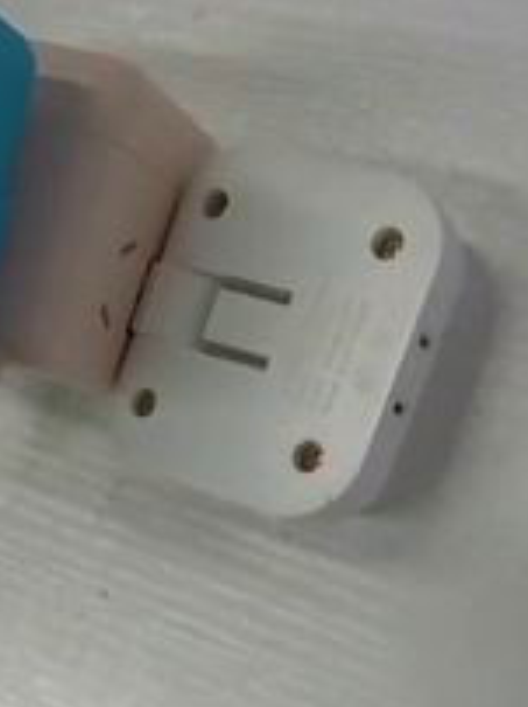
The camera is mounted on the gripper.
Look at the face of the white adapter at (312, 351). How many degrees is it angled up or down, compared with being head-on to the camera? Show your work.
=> Normal (right, down, forward): x=-0.37, y=-0.23, z=-0.90
Result: Up by 15 degrees
